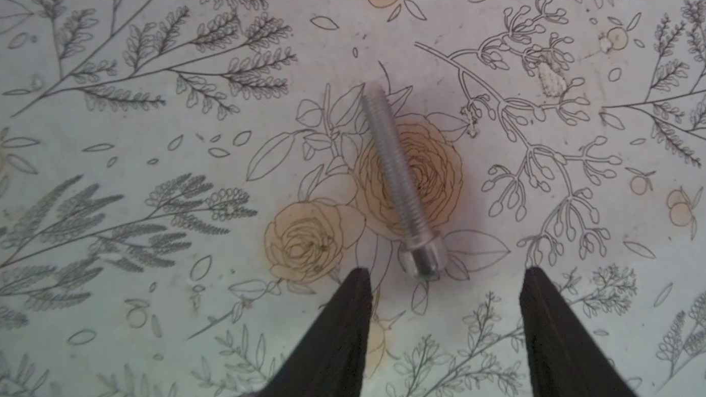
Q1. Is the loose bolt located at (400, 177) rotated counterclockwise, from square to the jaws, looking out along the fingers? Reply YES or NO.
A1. YES

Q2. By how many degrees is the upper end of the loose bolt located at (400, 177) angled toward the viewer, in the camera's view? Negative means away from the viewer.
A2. 4

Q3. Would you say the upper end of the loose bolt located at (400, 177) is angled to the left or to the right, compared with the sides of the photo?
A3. To the left

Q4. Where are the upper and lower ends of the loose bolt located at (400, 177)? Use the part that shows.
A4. (369, 83) and (433, 281)

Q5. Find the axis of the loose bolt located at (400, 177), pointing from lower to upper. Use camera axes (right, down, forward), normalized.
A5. (-0.34, -0.94, -0.07)

